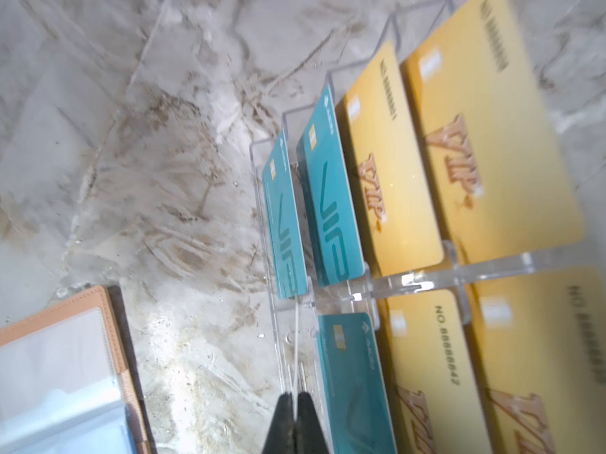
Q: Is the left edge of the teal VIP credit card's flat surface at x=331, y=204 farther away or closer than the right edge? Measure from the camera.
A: farther away
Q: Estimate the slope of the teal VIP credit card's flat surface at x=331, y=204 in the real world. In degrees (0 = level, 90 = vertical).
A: 63°
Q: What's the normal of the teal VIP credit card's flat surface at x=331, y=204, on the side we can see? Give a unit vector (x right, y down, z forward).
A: x=-0.91, y=0.04, z=-0.42
